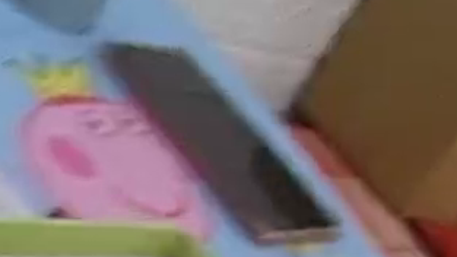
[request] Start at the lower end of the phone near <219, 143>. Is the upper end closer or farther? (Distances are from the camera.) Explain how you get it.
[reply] Ends: upper <119, 33>; lower <316, 255>
Axis, lower to upper (right, down, forward): x=-0.62, y=-0.67, z=0.41
Result: Farther
